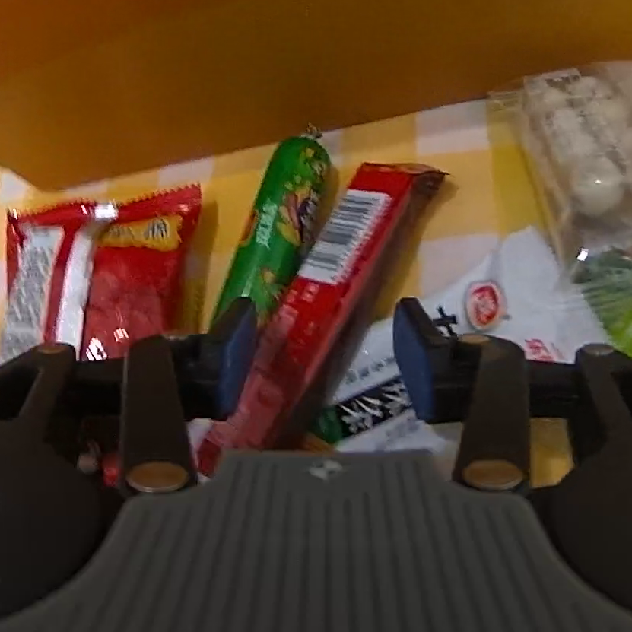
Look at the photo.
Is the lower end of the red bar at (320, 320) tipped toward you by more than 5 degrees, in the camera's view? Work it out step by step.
Ends: lower (229, 483); upper (408, 153)
Axis, upper to lower (right, down, forward): (-0.46, 0.85, -0.26)
Result: yes
